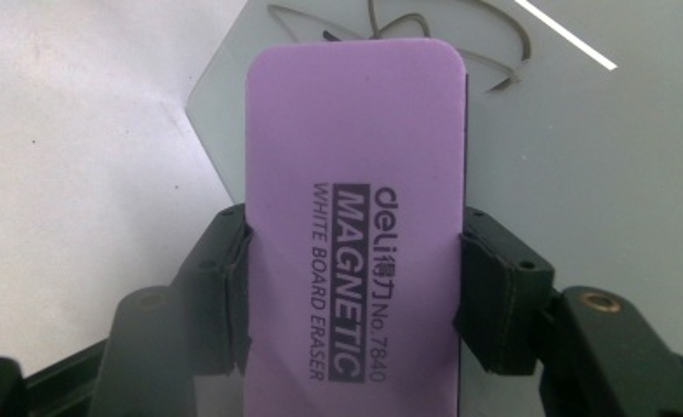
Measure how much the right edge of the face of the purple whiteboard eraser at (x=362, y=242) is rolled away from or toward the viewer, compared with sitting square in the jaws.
toward the viewer by 7°
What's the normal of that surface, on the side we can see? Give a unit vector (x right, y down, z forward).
x=-0.04, y=-0.01, z=-1.00
